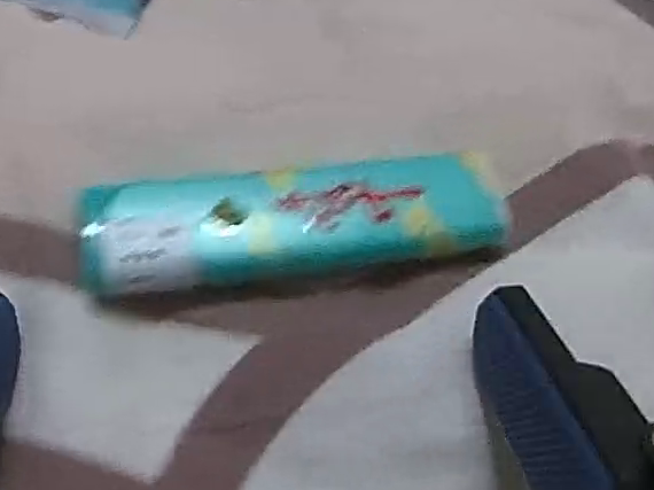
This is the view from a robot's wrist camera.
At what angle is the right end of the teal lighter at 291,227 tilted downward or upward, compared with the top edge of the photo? Up by 7°
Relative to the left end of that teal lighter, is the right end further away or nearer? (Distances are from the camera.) Further away
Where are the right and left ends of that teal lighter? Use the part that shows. 507,198 and 75,248
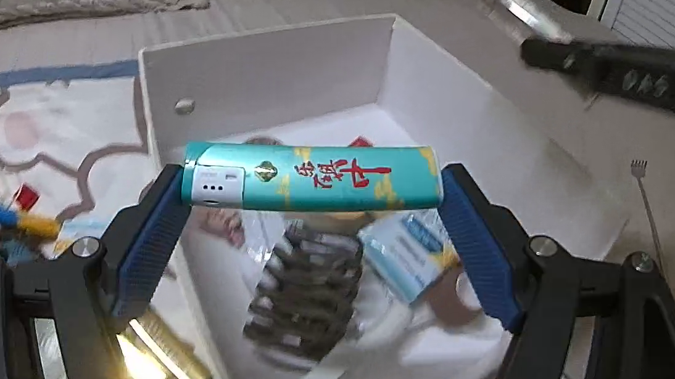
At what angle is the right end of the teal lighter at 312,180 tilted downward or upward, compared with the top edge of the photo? 0°
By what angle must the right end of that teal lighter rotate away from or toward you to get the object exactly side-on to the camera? Turn it toward me by 2°
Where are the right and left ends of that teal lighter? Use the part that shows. 442,177 and 182,175
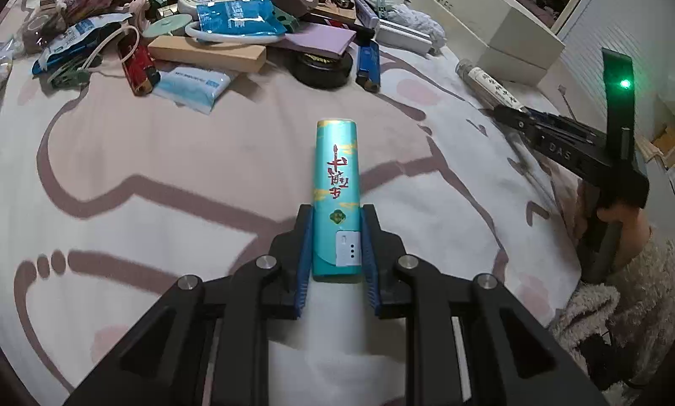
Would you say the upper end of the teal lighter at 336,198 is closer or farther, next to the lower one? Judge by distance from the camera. Farther
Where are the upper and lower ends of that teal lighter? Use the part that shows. 335,119 and 336,276
